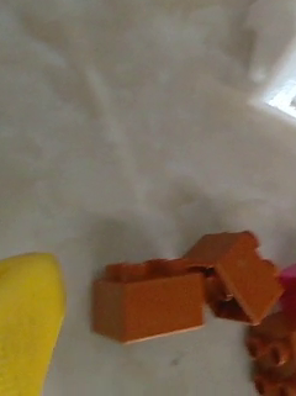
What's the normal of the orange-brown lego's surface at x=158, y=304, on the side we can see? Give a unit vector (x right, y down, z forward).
(0.38, -0.05, -0.92)

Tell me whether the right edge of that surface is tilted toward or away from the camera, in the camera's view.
away

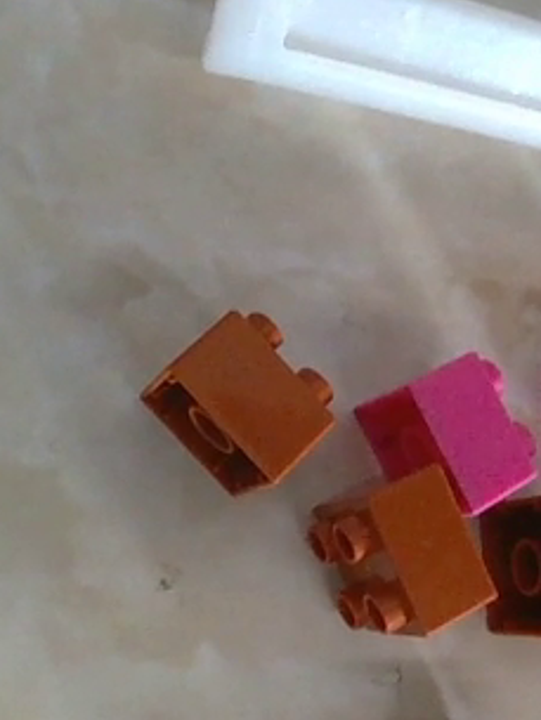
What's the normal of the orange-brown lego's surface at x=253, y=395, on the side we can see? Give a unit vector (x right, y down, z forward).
(0.27, -0.22, -0.94)

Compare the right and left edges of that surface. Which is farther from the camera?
right

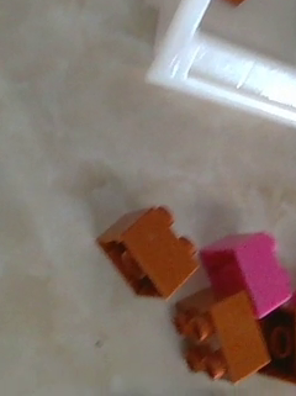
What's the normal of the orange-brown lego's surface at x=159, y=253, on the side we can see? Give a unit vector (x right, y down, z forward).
(0.36, -0.13, -0.92)

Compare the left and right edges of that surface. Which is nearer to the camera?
left

